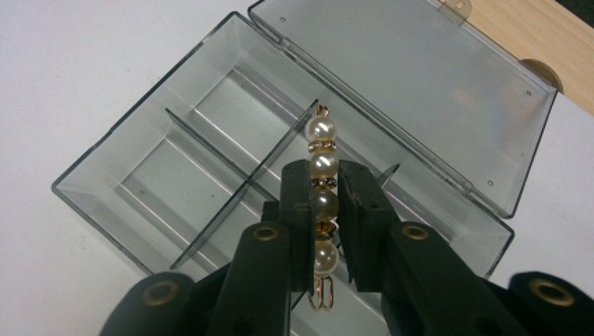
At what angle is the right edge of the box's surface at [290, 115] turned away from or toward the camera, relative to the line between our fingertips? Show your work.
Normal (right, down, forward): (0.05, -0.21, -0.98)
Line between the fingertips: (1.00, 0.01, 0.01)
Result: Away from the camera by 2 degrees.
